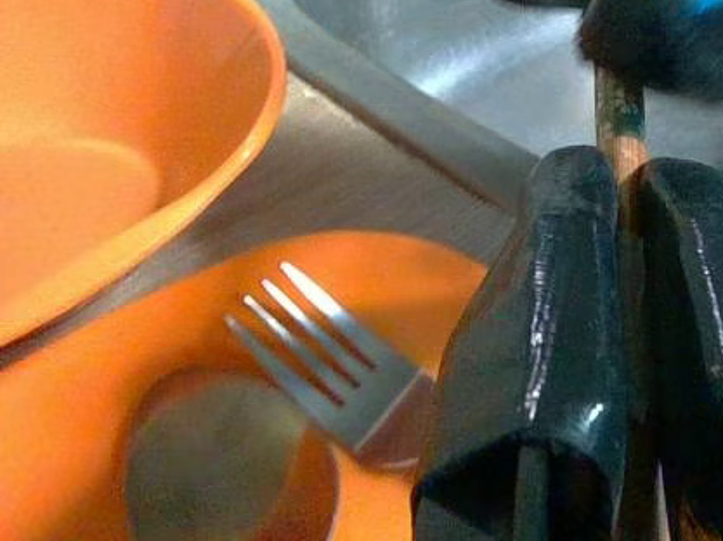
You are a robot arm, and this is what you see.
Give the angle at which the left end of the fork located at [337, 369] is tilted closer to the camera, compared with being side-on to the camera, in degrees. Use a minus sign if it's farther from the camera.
-23

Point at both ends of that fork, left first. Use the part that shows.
[249, 289] and [424, 448]

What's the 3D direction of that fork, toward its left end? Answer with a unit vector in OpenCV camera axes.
[-0.68, -0.58, 0.44]

